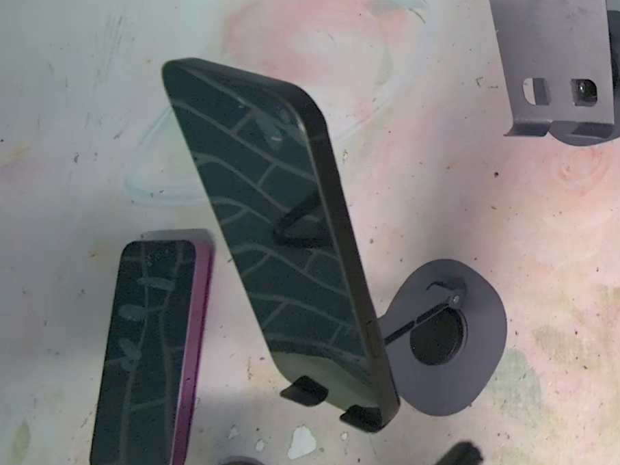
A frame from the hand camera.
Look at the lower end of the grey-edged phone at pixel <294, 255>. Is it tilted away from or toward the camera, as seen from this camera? away
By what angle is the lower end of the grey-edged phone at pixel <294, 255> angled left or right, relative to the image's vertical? right by 21°
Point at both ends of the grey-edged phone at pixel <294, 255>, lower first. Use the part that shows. <363, 438> and <218, 55>
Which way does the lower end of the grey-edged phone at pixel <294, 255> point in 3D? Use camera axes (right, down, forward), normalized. x=0.27, y=0.87, z=0.42
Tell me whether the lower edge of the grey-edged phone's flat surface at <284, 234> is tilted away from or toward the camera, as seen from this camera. away
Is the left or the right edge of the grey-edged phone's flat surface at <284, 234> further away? left
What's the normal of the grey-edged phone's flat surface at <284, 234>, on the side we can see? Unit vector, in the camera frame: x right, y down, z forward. x=-0.78, y=0.45, z=-0.44
